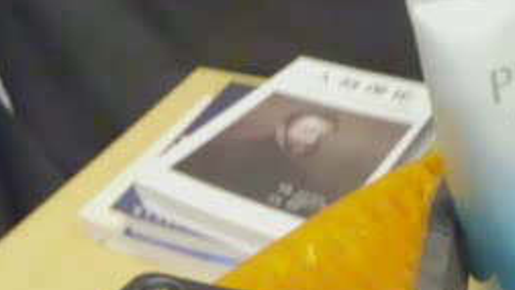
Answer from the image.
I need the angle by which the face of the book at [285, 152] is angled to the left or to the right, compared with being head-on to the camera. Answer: 8° left
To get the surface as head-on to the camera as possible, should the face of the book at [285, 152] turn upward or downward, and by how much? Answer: turn it 50° down
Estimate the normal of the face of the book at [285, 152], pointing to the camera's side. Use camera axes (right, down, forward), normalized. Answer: x=-0.11, y=-0.77, z=-0.62
